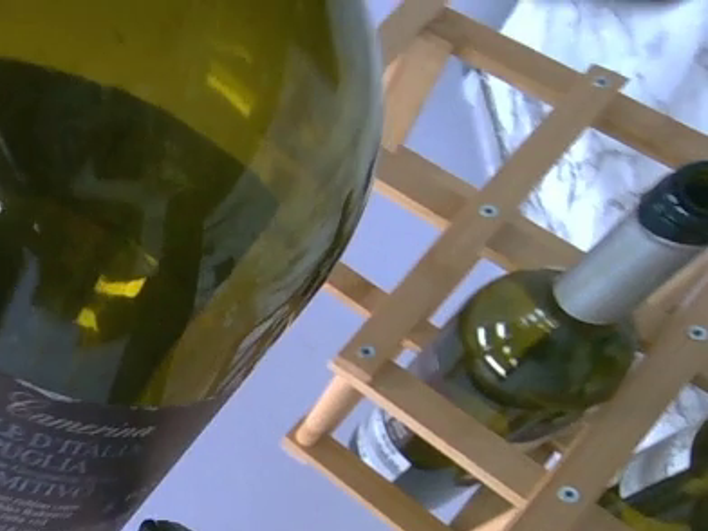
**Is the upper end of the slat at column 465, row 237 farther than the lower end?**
yep

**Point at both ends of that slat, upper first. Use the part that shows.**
column 610, row 72 and column 350, row 371

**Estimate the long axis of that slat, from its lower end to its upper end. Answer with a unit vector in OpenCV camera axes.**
[0.51, -0.63, 0.59]

